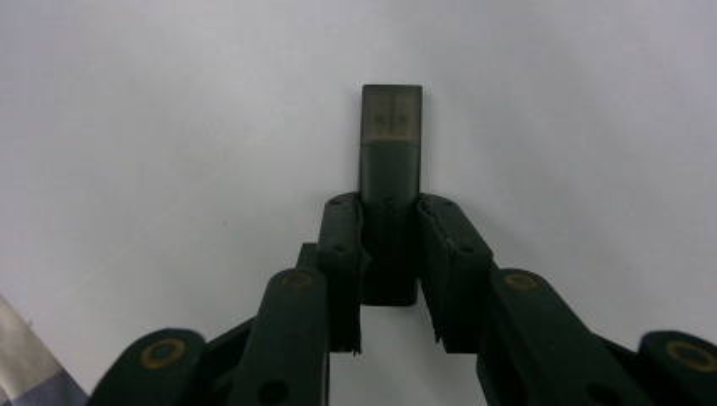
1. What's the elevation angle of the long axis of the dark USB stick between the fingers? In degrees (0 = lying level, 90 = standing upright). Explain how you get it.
Ends: lower (391, 305); upper (388, 84)
Axis, upper to lower (right, down, forward): x=0.02, y=0.99, z=0.11
Up: x=-0.07, y=0.14, z=-0.99
Result: 2 deg.
